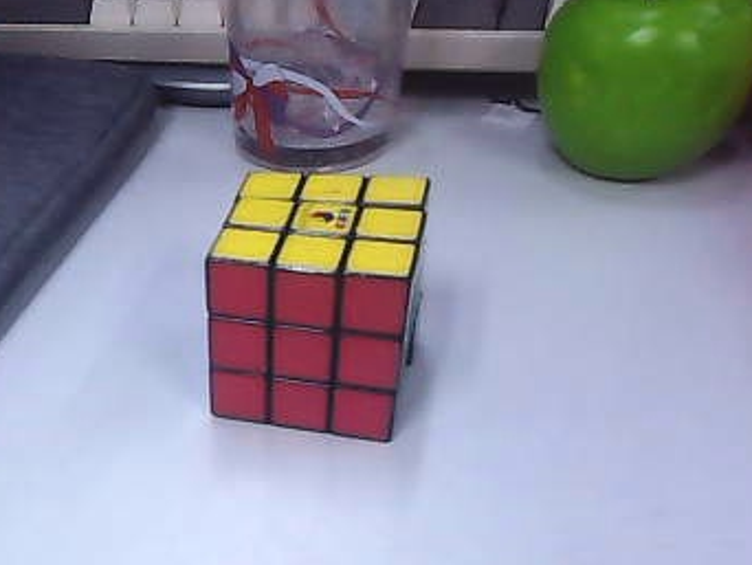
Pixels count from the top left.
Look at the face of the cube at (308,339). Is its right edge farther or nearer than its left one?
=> Nearer.
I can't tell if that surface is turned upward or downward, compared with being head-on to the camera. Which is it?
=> Down.
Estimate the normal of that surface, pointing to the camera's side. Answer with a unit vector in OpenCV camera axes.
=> (-0.13, 0.50, -0.85)
